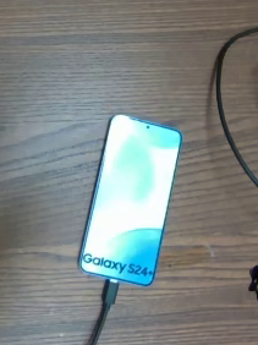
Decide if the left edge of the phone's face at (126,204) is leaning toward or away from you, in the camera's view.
Toward me.
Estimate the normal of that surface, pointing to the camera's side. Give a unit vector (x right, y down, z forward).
[0.28, 0.01, -0.96]
